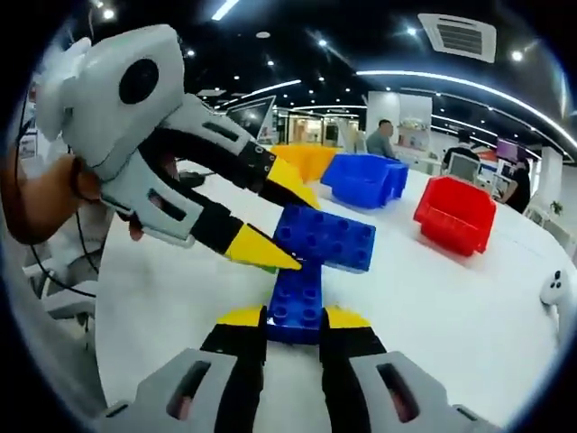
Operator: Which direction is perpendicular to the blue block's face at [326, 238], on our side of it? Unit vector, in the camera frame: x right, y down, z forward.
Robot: x=-0.10, y=-0.33, z=-0.94
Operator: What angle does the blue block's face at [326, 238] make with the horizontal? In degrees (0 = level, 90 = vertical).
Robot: 46°
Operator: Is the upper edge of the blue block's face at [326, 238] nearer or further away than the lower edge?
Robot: Further away
